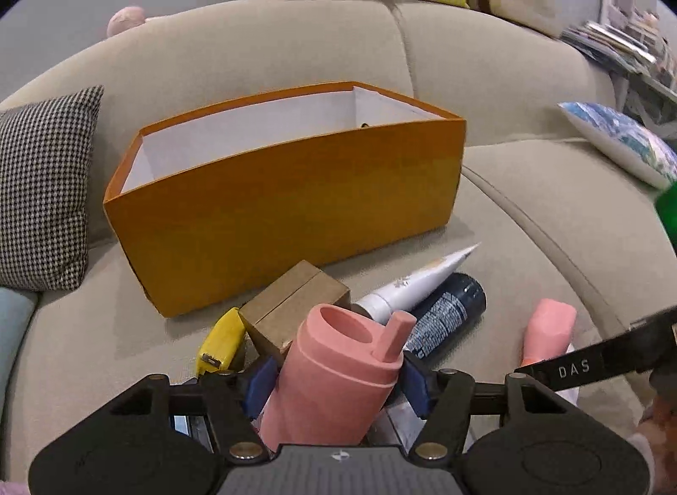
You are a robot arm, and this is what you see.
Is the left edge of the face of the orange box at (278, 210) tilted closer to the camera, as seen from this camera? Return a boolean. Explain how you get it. Normal (right, down, forward): x=0.42, y=0.59, z=-0.68
Result: true
